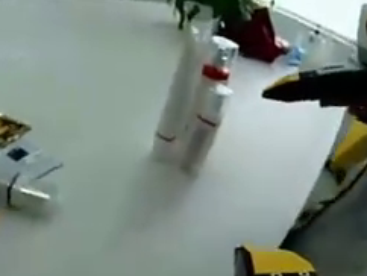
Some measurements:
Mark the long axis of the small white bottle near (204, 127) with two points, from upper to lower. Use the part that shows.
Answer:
(220, 82) and (186, 171)
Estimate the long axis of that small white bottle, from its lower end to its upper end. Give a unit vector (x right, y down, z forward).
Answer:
x=0.32, y=-0.84, z=-0.44
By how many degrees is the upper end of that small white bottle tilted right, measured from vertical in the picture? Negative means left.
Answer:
21
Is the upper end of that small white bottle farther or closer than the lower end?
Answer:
closer
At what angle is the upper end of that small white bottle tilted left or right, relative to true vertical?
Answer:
1 degree left
